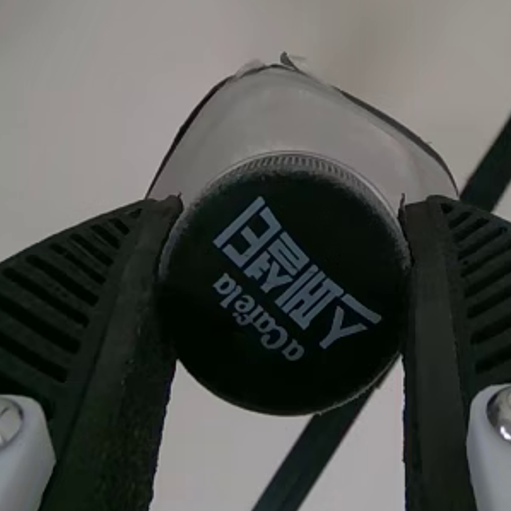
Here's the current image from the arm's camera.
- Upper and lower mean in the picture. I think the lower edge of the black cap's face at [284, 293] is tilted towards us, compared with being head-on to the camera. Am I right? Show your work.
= Normal (right, down, forward): x=-0.11, y=0.34, z=-0.93
Result: no
